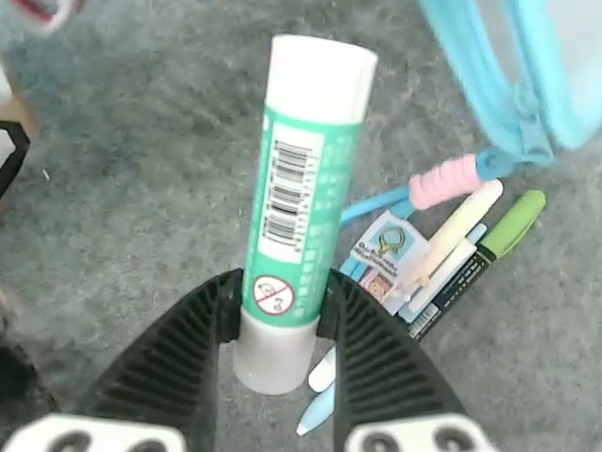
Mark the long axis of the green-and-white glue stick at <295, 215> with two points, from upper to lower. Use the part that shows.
<325, 39> and <264, 394>

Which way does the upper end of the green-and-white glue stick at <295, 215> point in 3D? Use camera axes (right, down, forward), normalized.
x=0.16, y=-0.87, z=-0.47

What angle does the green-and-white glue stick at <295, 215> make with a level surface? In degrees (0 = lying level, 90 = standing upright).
21 degrees

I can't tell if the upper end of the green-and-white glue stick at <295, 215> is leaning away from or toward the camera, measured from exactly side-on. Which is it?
Toward

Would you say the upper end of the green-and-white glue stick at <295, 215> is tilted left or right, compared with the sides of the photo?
Right

